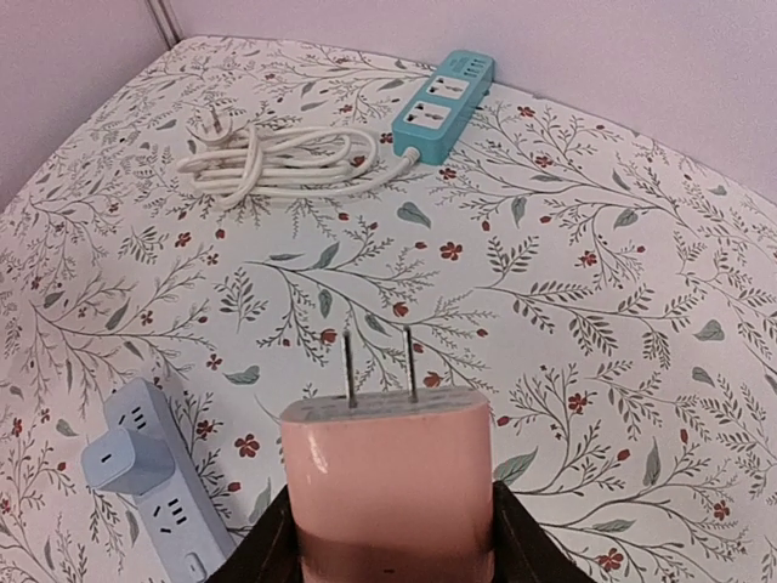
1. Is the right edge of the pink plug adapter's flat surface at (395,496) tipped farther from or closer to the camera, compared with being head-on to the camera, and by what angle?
3° farther from the camera
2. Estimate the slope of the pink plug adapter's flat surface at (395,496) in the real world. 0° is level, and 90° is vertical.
23°
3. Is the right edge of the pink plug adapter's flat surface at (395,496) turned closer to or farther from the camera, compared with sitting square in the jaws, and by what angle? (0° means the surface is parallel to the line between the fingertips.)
3° farther from the camera
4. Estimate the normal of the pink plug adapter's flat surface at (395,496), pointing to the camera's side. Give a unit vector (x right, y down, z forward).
x=0.03, y=-0.12, z=-0.99
